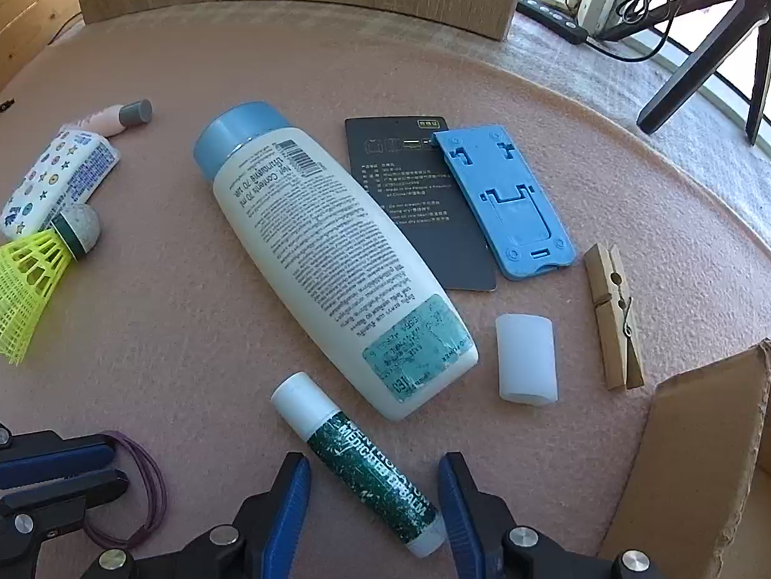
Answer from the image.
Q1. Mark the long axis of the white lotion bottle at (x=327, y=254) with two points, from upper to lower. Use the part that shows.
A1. (x=216, y=118) and (x=436, y=396)

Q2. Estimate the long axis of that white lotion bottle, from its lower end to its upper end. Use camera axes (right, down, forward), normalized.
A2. (-0.60, -0.76, 0.24)

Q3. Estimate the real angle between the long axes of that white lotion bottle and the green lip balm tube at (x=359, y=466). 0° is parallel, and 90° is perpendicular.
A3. 8 deg.

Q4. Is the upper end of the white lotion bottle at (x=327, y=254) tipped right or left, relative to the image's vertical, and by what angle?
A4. Left by 38 deg.

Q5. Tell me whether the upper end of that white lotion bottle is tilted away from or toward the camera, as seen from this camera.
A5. Away from the camera.

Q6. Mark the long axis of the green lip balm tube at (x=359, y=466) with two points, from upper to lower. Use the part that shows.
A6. (x=282, y=381) and (x=440, y=546)

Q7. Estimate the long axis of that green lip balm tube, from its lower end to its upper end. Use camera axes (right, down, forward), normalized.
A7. (-0.70, -0.66, 0.28)

